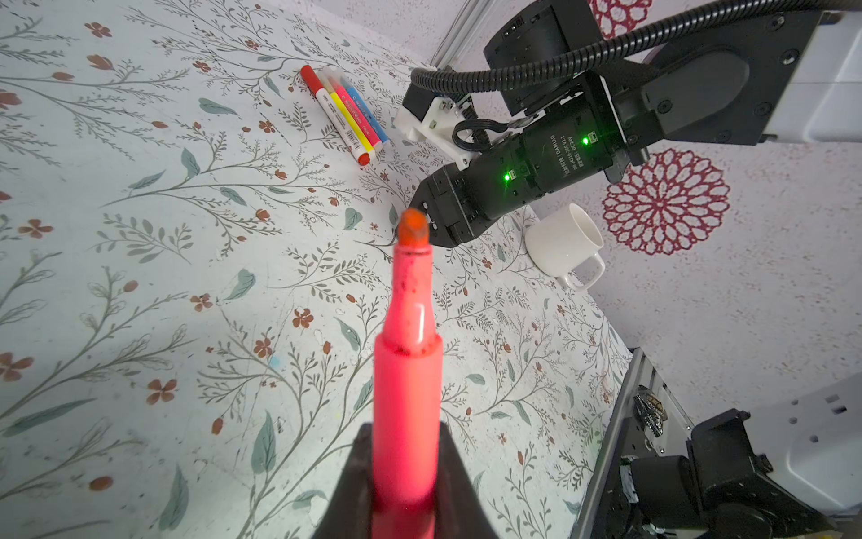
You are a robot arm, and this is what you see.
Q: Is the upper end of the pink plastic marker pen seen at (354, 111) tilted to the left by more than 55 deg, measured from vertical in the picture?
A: No
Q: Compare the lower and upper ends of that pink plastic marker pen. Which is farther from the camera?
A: The upper end
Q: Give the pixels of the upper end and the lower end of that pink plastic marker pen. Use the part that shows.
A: (324, 67) and (380, 149)
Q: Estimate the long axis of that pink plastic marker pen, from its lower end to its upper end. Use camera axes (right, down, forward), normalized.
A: [-0.57, -0.81, 0.10]
